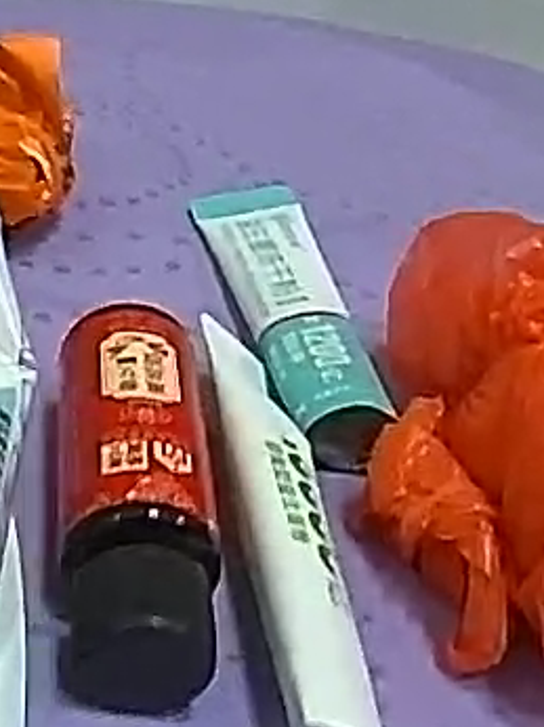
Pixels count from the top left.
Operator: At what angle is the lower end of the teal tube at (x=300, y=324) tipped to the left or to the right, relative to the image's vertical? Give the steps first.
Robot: Ends: lower (x=365, y=468); upper (x=231, y=183)
Result: right by 25 degrees
